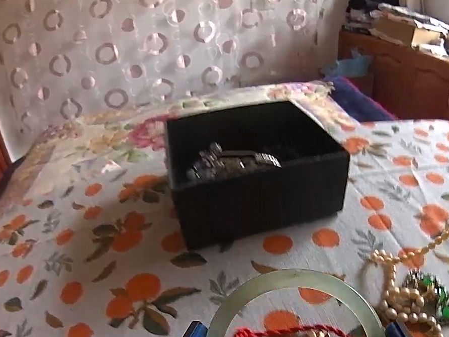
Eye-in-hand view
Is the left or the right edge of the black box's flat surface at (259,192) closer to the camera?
the left edge
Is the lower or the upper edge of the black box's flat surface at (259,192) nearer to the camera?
the upper edge
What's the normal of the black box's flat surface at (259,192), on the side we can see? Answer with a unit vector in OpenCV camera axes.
x=0.20, y=0.50, z=-0.84
